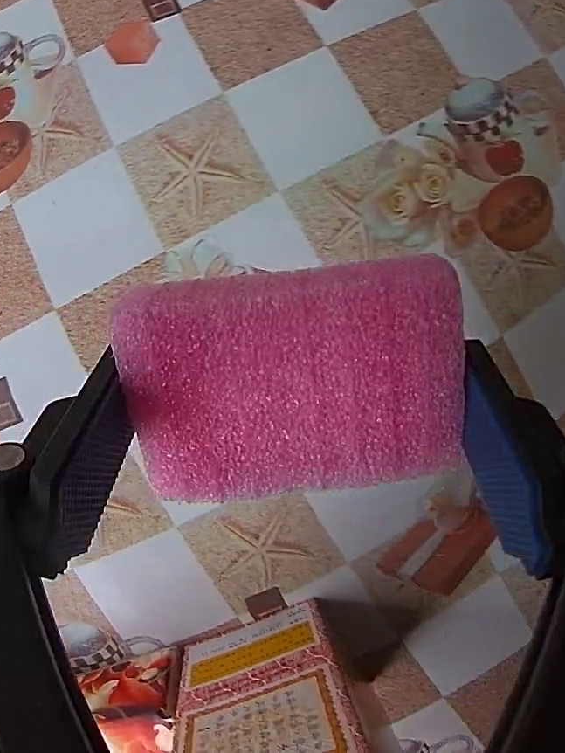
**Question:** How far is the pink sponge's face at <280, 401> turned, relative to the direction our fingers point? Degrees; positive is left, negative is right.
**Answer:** -1

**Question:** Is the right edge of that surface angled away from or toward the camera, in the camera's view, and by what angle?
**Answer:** Away by 1 degree.

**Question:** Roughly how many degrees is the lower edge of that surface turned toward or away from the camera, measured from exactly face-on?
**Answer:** Away by 23 degrees.

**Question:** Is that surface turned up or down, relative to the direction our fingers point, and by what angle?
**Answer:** Up by 13 degrees.

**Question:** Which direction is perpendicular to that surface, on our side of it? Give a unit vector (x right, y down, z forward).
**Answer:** x=0.01, y=0.34, z=-0.94

